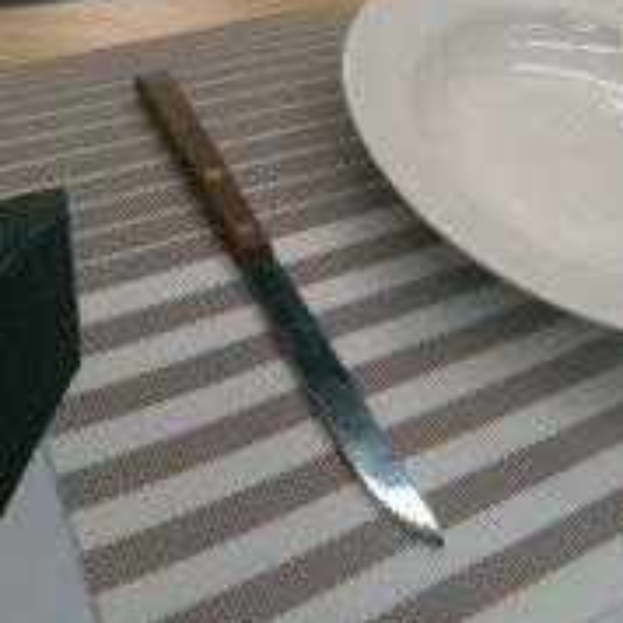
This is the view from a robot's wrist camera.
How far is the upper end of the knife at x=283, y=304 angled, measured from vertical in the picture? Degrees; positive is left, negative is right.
30
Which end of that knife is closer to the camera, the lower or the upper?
the lower end
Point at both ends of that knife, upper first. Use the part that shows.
x=148, y=71 and x=426, y=551
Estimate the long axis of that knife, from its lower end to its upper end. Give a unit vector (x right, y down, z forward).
(-0.48, -0.80, 0.37)
